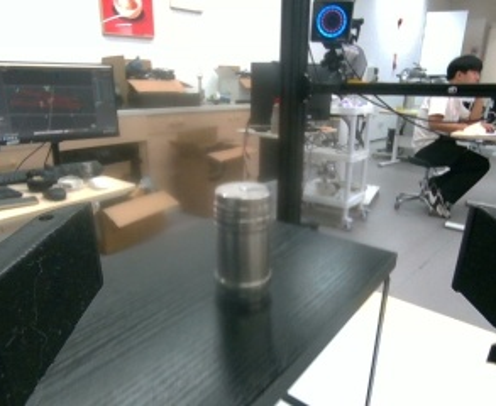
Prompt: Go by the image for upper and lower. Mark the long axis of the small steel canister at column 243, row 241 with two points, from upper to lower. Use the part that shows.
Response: column 238, row 182 and column 248, row 302

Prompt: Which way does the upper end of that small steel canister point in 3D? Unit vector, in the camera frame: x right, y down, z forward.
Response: (-0.08, -0.95, -0.31)

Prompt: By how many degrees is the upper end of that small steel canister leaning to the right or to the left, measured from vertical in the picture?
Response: Left by 5 deg

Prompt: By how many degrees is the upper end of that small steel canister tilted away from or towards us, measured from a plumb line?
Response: 0 deg

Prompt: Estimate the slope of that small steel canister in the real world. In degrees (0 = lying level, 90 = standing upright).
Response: 85 deg

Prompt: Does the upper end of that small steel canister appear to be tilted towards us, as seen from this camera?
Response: Yes

